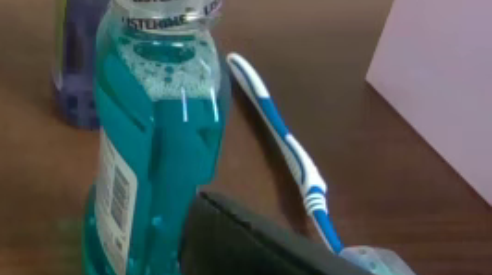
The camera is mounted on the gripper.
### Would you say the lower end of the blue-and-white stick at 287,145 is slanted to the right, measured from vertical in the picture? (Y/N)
Y

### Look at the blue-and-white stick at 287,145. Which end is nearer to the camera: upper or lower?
lower

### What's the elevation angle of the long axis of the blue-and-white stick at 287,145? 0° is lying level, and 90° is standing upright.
1°

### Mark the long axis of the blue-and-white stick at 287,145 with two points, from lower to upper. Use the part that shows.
346,252 and 235,52

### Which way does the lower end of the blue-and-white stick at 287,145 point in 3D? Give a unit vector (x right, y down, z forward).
(0.25, 0.65, -0.71)

